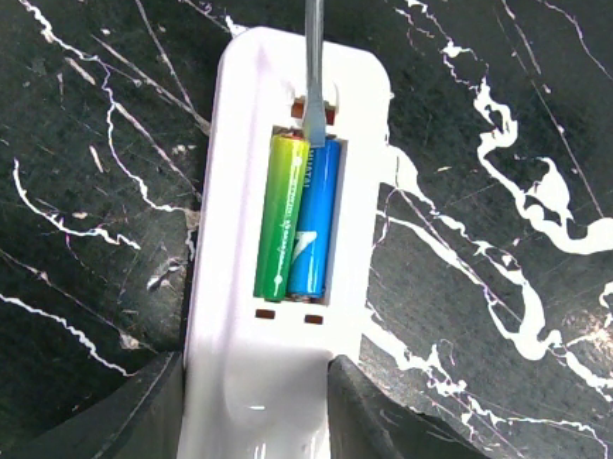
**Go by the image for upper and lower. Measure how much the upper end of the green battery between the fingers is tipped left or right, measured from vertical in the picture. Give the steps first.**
Ends: upper 291,134; lower 268,300
Result: 8° right

